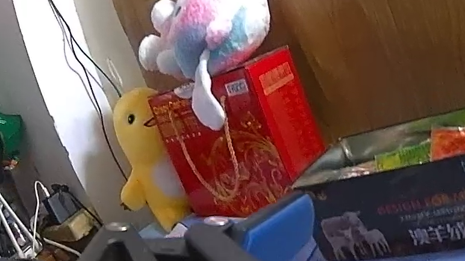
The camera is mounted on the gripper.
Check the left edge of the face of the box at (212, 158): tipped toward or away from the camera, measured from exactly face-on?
Away.
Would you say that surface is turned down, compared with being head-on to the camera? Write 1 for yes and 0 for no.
1
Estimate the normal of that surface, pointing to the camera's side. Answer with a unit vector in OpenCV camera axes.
(-0.59, 0.36, -0.72)
